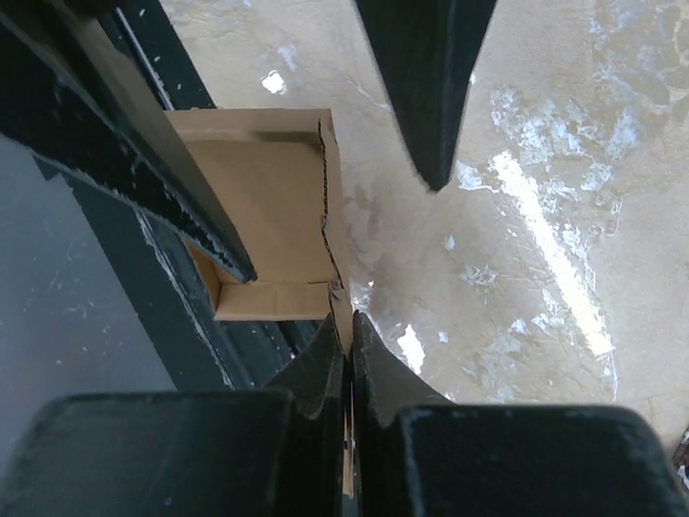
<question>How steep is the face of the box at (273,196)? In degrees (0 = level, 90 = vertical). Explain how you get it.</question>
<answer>Normal (right, down, forward): (0.06, 0.85, -0.53)
Up: (-0.22, 0.11, -0.97)
Result: 54 degrees.</answer>
